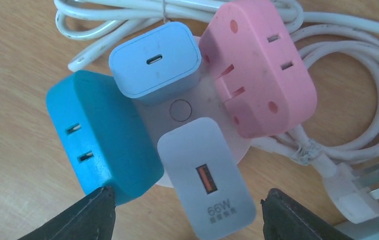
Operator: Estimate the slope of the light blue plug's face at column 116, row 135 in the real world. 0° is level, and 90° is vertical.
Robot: 75 deg
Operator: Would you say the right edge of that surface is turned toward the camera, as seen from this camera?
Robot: no
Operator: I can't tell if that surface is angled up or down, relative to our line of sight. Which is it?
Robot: up
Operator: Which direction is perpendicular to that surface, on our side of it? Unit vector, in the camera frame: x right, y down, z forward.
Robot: x=0.88, y=-0.40, z=-0.26
